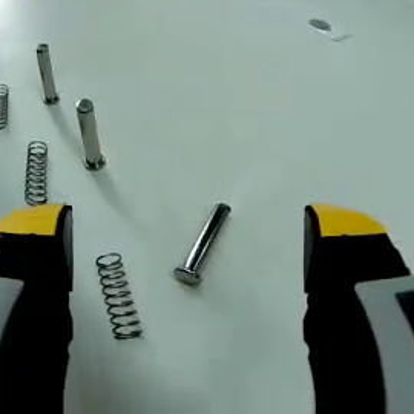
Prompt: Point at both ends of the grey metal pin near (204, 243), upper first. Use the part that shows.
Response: (224, 203) and (182, 282)

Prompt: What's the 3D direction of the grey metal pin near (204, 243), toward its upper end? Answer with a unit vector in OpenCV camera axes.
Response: [0.36, -0.70, 0.62]

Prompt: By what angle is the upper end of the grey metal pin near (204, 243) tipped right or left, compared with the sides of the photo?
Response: 28 deg right

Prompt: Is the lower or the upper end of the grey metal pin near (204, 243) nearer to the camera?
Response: lower

